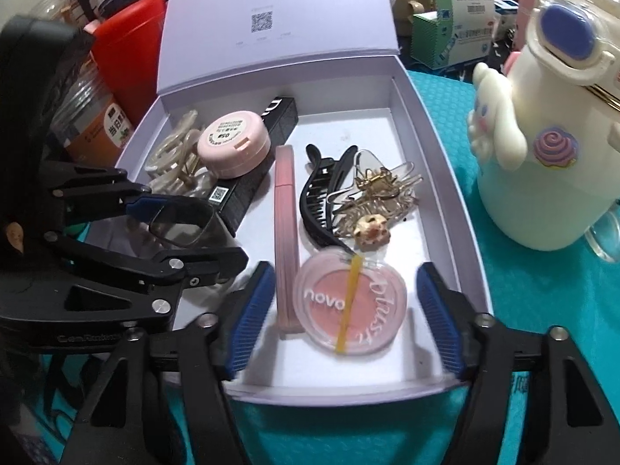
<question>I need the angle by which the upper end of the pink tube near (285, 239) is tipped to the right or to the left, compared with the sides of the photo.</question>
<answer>1 degree left</answer>
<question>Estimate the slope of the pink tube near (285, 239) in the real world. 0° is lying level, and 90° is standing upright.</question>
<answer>3 degrees</answer>
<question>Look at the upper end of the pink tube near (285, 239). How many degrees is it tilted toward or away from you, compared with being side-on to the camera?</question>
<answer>27 degrees away</answer>
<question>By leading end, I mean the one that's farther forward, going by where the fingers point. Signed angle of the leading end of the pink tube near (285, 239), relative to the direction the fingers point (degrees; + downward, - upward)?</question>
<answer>-43</answer>
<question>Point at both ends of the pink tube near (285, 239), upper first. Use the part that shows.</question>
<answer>(286, 145) and (289, 332)</answer>
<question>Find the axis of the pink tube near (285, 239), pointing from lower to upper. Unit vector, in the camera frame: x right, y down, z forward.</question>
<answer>[-0.05, -0.91, 0.42]</answer>
